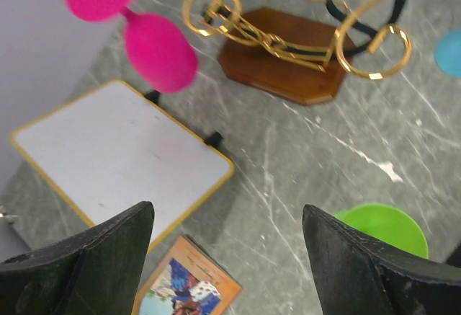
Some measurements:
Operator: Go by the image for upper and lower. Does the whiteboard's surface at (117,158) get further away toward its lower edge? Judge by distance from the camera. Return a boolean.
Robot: false
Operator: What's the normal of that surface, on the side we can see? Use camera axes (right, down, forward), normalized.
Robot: x=0.10, y=-0.61, z=-0.79
